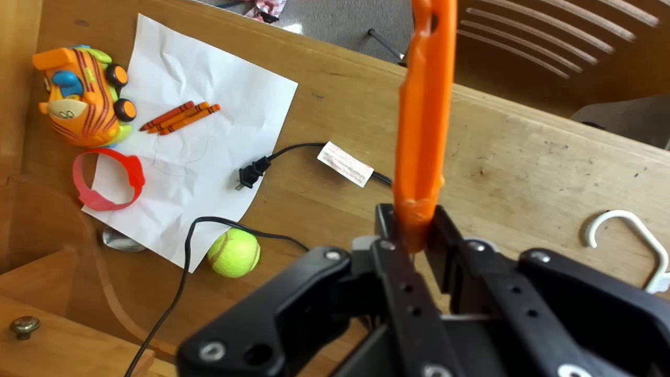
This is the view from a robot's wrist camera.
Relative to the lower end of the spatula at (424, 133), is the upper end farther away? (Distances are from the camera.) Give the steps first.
Ends: upper (439, 0); lower (410, 253)
Axis, lower to upper (right, down, forward): [0.01, -0.91, -0.41]
Result: No.

